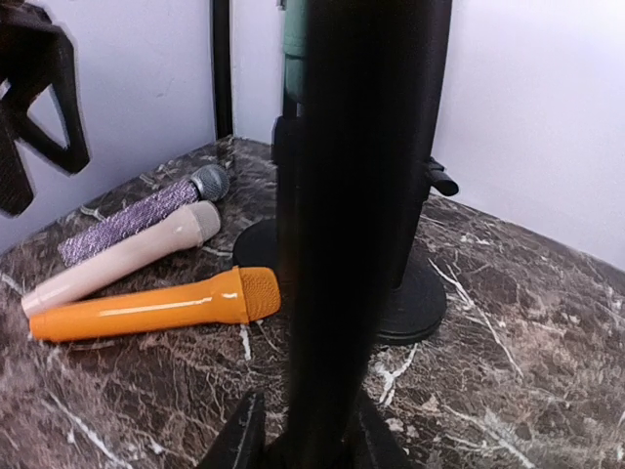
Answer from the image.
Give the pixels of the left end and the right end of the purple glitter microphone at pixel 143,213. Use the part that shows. 63,260 and 225,171
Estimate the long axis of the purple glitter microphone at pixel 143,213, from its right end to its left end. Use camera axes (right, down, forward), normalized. (-0.61, 0.47, -0.64)
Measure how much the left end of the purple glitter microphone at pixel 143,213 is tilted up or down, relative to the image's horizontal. 28 degrees down
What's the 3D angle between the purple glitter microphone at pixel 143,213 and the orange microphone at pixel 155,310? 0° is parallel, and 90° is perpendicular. 36 degrees
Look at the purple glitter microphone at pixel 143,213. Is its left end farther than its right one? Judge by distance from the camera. no
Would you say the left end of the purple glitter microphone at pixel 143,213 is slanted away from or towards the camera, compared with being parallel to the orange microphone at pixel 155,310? towards the camera
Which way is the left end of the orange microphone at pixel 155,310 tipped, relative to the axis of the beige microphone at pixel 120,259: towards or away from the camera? away from the camera
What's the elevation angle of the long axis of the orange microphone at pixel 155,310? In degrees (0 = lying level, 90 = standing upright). 5 degrees
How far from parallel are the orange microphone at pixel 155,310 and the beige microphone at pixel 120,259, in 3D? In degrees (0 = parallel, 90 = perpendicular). 29 degrees
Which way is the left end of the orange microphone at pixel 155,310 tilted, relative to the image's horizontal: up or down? down
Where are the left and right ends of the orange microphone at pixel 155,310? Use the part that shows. 30,329 and 278,287
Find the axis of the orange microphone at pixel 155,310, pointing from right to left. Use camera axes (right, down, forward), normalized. (-0.96, 0.18, -0.21)
